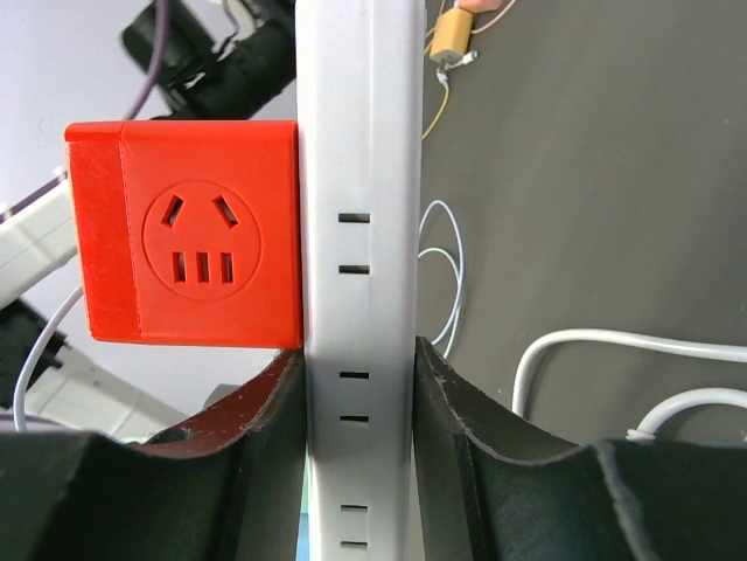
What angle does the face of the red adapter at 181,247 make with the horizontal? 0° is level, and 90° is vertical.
68 degrees
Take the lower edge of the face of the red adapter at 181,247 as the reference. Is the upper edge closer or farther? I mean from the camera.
closer
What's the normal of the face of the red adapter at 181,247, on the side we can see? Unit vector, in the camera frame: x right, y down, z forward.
x=-0.02, y=0.24, z=-0.97
